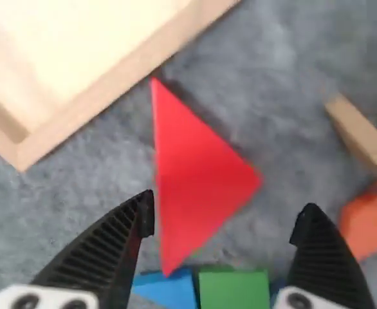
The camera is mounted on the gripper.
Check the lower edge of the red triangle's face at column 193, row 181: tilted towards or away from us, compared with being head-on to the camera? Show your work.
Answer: Normal (right, down, forward): x=0.16, y=0.35, z=-0.92
Result: Away
